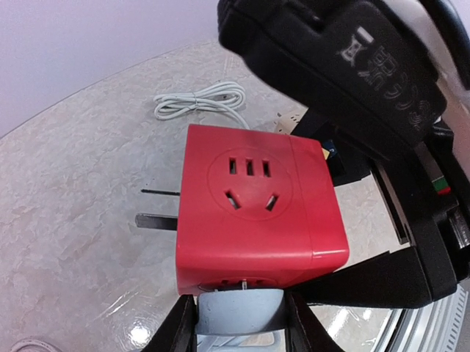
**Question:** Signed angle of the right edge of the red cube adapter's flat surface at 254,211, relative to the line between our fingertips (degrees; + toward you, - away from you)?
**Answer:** -10

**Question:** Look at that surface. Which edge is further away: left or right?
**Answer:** the right edge

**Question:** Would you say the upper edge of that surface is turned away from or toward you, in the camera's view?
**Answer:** away from me

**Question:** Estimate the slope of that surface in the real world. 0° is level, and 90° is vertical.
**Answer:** 1 deg

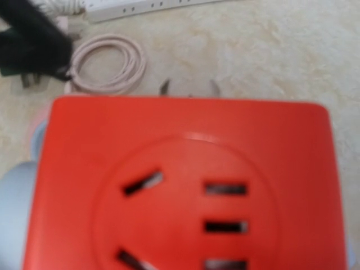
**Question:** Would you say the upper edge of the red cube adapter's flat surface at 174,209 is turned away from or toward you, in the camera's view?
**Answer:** away from me

